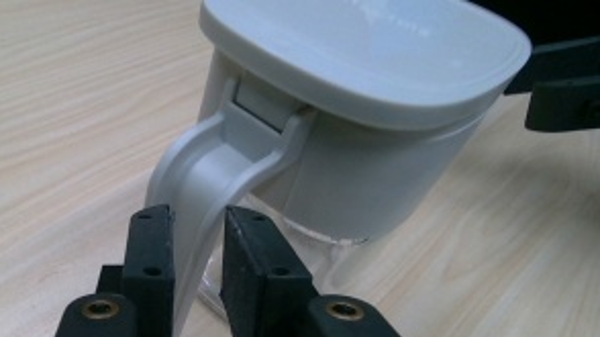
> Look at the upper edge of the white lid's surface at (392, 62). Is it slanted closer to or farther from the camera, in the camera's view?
Farther.
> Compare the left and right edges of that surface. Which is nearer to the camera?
Left.
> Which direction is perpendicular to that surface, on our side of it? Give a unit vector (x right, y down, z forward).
x=0.32, y=-0.74, z=-0.59
